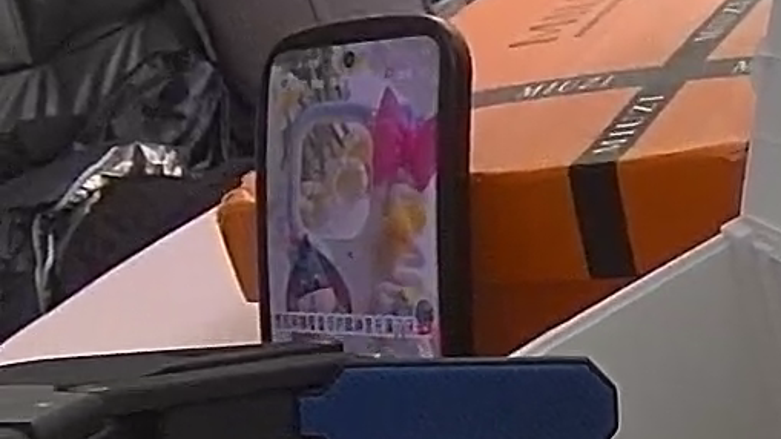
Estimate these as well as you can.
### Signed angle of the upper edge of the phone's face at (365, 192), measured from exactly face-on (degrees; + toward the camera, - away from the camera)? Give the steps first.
Normal (right, down, forward): x=-0.63, y=0.04, z=-0.77
Result: 2

